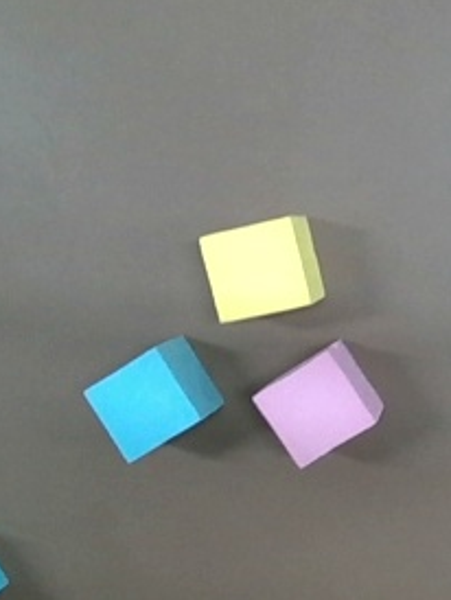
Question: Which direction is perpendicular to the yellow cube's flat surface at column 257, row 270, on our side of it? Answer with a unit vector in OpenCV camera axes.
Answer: [-0.29, 0.10, -0.95]

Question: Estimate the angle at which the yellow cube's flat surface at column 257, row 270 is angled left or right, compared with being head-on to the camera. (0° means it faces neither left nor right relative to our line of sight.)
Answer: Left by 15 deg.

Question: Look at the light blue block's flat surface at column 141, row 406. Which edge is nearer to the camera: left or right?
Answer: The right edge.

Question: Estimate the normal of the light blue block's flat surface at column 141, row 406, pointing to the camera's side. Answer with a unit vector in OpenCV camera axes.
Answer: [-0.30, 0.08, -0.95]

